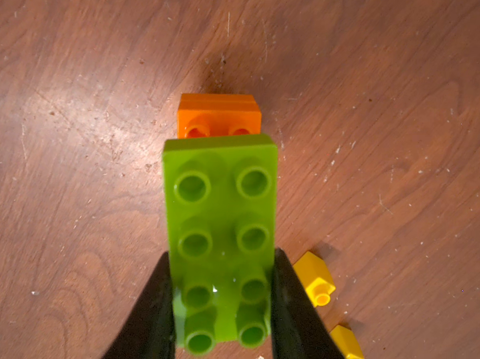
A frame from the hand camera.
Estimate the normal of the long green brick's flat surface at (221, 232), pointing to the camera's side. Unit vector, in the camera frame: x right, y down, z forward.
[0.13, 0.42, -0.90]

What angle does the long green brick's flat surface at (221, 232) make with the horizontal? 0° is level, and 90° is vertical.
9°

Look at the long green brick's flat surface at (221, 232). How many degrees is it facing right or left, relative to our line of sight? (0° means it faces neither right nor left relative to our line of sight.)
right by 4°

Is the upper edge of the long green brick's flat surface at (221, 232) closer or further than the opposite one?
closer

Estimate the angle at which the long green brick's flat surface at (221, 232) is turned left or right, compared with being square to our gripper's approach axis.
right by 5°

